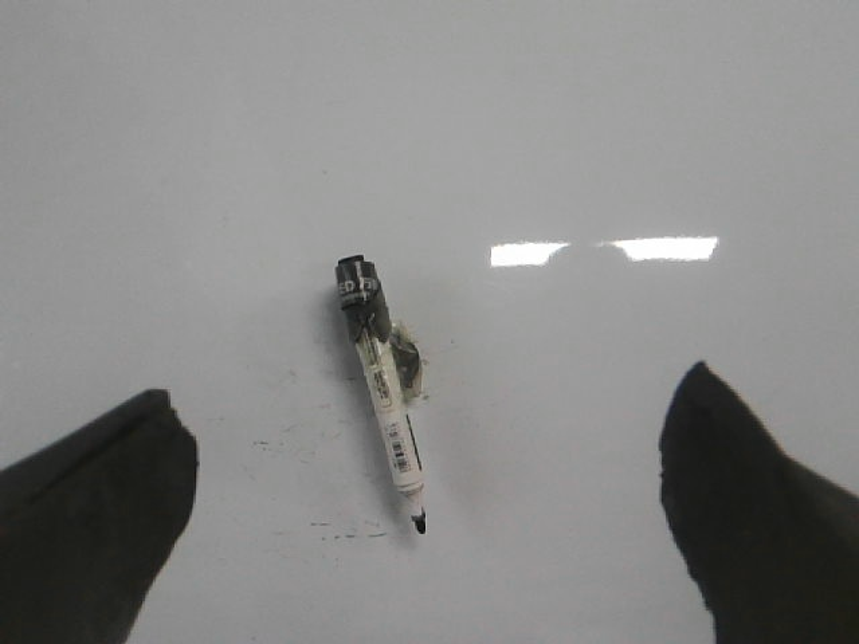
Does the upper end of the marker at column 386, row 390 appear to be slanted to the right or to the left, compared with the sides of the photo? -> To the left.
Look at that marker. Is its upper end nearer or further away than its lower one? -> Nearer.
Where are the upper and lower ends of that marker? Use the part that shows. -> column 352, row 256 and column 422, row 533
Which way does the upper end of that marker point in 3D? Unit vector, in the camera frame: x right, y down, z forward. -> (-0.24, -0.96, -0.13)
